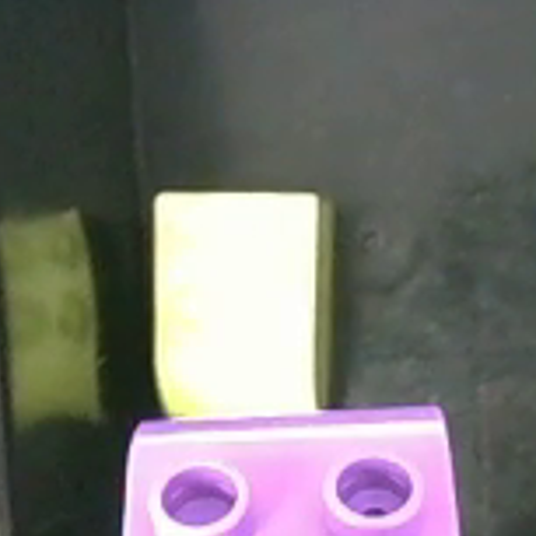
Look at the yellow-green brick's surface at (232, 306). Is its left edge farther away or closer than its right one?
farther away
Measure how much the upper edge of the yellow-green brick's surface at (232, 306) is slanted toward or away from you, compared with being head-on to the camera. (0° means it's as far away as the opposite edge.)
toward me by 3 deg
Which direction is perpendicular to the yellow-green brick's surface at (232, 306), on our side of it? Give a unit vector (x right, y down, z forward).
(-0.19, 0.03, -0.98)
